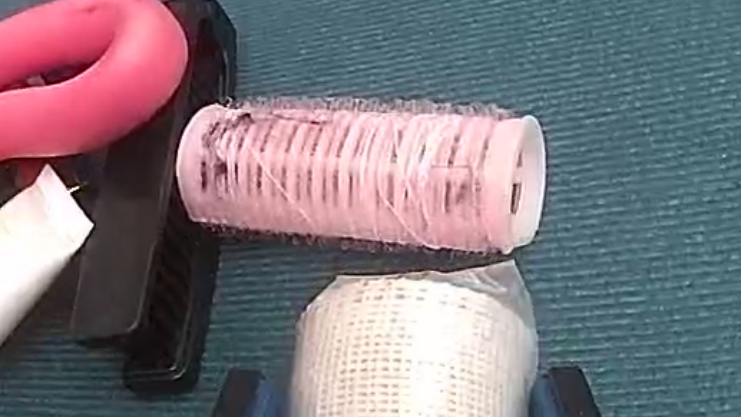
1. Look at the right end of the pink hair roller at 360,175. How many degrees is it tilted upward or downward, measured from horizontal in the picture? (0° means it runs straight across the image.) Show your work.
Ends: right 544,186; left 176,164
Result: Downward by 3°.
